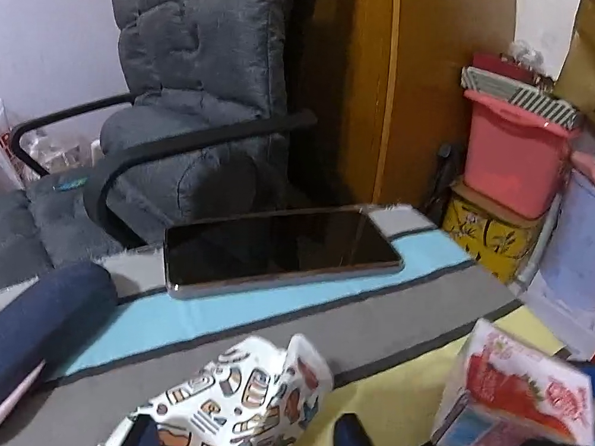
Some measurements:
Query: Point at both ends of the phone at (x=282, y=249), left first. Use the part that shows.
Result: (x=164, y=267) and (x=400, y=235)
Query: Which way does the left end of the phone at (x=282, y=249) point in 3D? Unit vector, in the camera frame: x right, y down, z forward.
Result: (-0.93, 0.11, -0.35)
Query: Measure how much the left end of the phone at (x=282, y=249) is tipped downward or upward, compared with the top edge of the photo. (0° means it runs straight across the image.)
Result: Down by 8°
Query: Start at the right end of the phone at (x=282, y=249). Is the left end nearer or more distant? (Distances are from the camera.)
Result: Nearer
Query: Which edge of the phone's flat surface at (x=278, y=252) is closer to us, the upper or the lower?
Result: Lower
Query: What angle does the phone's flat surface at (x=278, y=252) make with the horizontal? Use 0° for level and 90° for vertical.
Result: 3°
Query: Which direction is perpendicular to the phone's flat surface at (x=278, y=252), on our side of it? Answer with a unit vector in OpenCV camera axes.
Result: (0.10, -0.85, -0.52)
